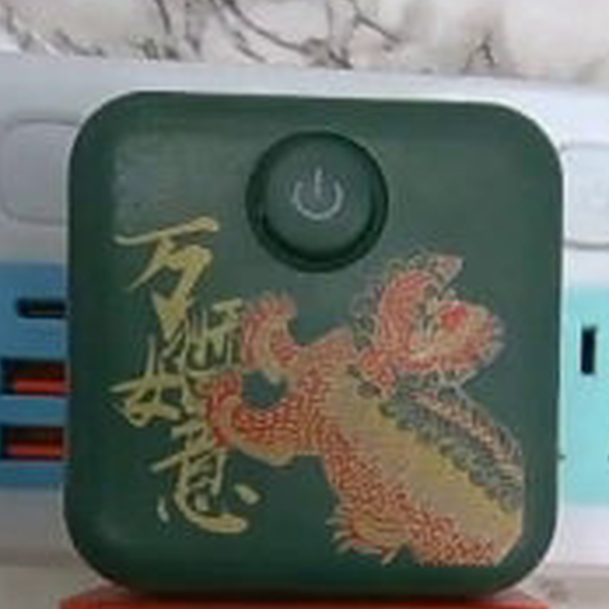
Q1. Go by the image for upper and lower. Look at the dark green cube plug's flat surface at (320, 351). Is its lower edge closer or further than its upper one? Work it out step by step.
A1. Normal (right, down, forward): [0.00, -0.18, -0.98]
Result: Closer.

